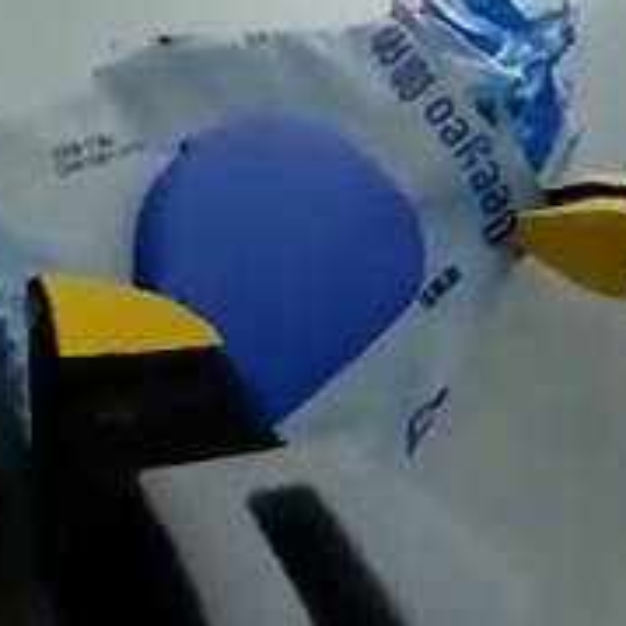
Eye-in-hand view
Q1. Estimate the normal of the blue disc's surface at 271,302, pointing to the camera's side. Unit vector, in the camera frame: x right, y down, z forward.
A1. (0.74, -0.16, -0.66)

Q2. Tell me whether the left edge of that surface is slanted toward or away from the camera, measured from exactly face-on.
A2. toward

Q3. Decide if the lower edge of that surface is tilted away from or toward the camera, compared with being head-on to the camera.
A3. toward

